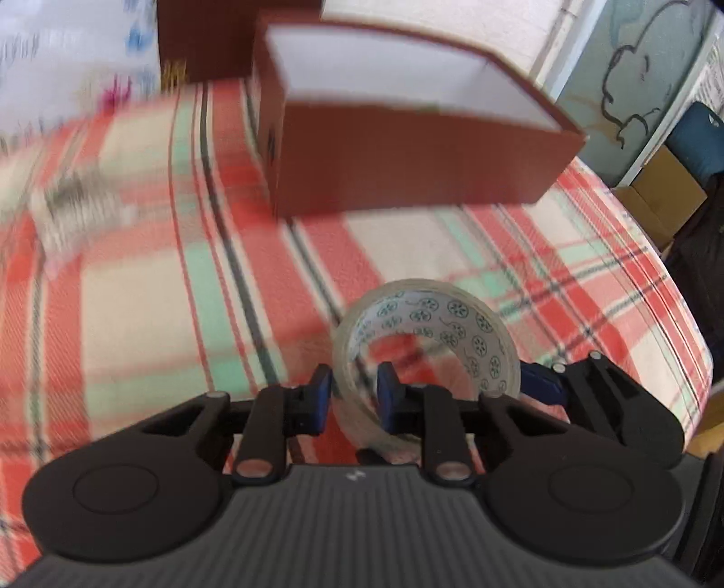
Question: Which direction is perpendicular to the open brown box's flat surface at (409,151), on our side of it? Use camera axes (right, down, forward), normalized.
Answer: x=0.29, y=0.89, z=-0.36

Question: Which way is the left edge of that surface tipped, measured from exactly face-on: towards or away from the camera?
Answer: Towards the camera.

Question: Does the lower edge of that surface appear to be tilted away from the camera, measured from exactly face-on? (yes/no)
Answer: Yes.

